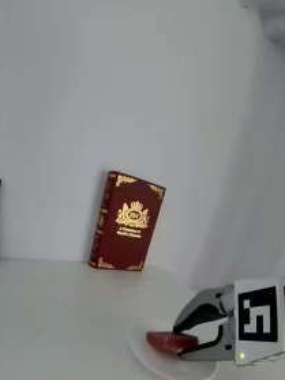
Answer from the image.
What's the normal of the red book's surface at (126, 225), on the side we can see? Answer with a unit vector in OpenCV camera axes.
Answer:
[0.51, 0.06, -0.86]
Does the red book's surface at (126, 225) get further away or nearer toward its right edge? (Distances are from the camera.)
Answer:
Further away.
